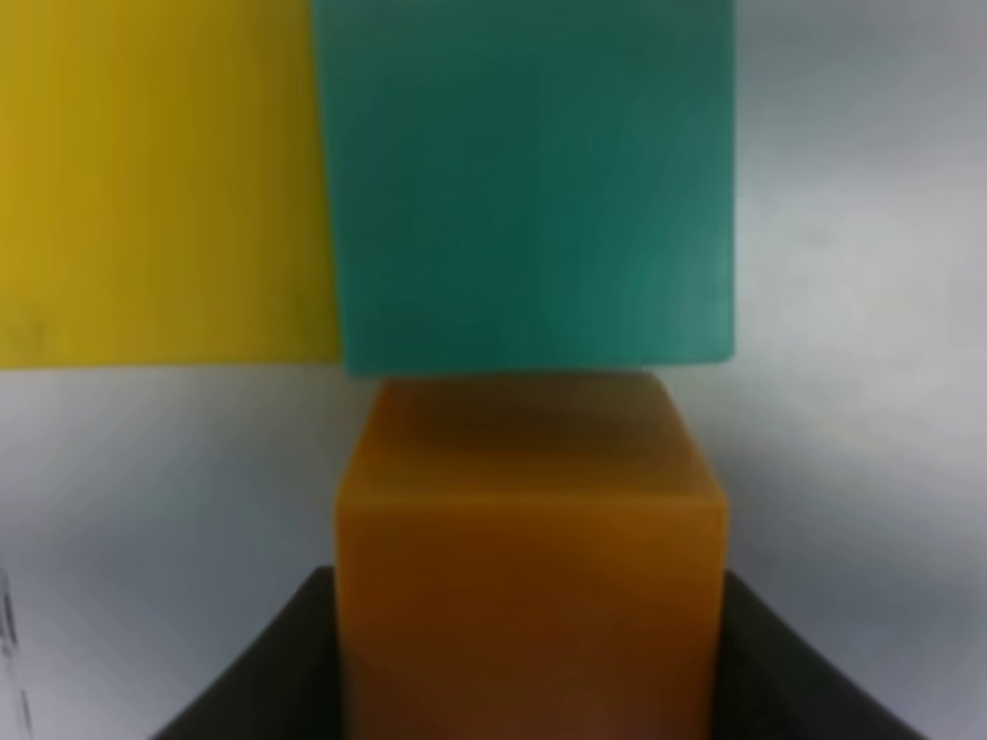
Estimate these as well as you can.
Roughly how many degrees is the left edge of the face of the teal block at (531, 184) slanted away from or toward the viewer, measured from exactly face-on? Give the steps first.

Normal (right, down, forward): (-0.11, 0.19, -0.98)
Result: away from the viewer by 4°

